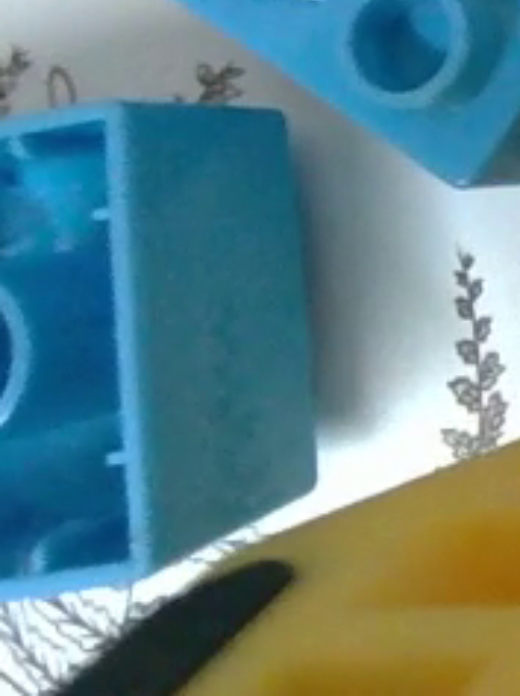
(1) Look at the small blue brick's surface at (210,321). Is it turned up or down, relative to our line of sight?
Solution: up
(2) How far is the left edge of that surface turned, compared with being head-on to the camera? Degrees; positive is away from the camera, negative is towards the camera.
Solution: -57
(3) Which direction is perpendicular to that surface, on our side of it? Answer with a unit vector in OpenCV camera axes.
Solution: x=0.85, y=-0.08, z=-0.52
